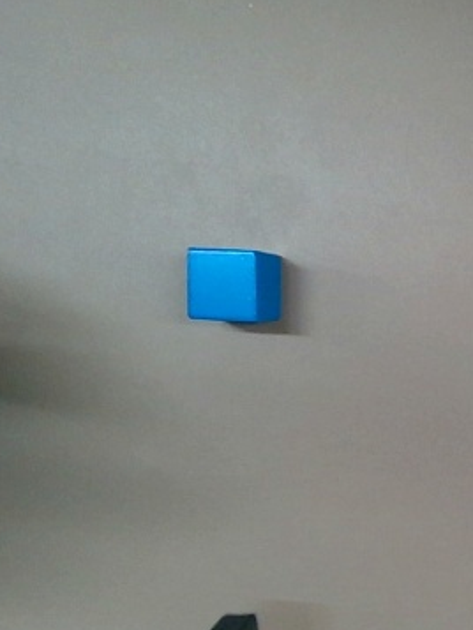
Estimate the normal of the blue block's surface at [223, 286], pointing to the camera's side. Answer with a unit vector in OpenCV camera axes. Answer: (-0.35, 0.02, -0.94)
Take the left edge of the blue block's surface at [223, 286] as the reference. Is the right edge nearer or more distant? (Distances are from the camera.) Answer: nearer
